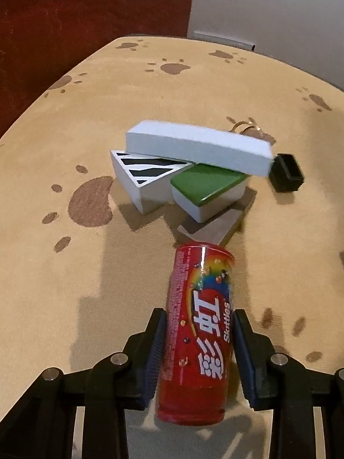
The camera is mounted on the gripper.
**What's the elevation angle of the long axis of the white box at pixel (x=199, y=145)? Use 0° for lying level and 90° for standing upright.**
3°

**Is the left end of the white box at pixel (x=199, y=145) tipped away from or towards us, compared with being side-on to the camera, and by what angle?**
6° away from us

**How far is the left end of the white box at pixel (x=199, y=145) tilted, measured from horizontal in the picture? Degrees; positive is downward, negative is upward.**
-12

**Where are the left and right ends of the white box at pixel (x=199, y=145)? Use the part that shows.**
(x=126, y=134) and (x=271, y=164)

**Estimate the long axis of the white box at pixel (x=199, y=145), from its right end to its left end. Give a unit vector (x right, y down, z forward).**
x=-0.97, y=-0.22, z=0.13

